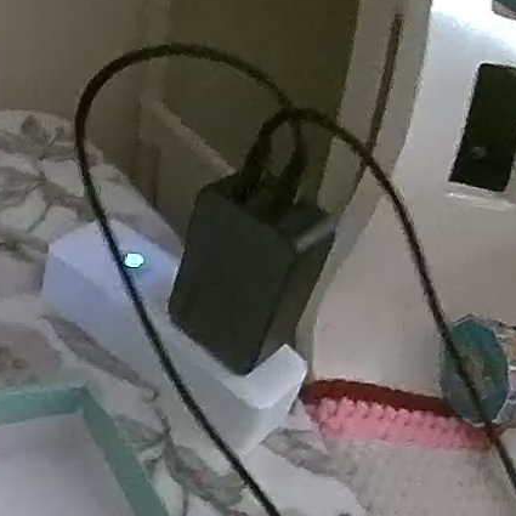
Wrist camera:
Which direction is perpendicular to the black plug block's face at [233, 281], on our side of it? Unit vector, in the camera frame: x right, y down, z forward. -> [-0.45, 0.34, -0.83]
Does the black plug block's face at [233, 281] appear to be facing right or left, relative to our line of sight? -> Left
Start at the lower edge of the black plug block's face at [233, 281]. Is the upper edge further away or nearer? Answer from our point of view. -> Nearer
